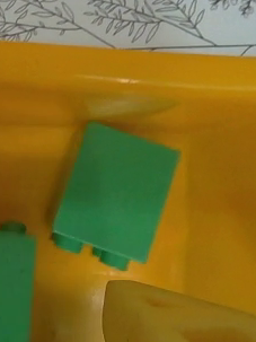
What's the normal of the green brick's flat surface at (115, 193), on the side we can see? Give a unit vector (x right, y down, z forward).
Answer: (0.20, 0.01, -0.98)
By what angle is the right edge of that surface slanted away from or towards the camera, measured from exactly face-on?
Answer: away by 10 degrees
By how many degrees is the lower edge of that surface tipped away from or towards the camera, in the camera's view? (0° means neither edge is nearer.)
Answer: away by 3 degrees
